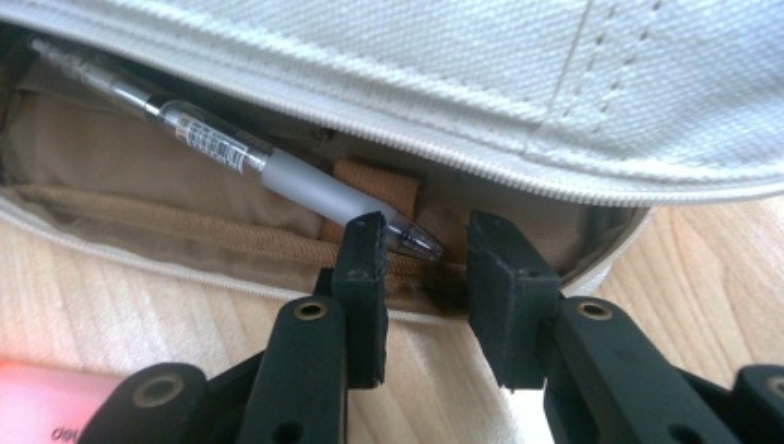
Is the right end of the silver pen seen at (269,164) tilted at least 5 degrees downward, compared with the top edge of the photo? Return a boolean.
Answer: true
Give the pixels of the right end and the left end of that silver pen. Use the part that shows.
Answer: (441,251) and (29,43)
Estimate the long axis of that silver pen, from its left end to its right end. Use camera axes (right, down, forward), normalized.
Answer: x=0.89, y=0.45, z=-0.04
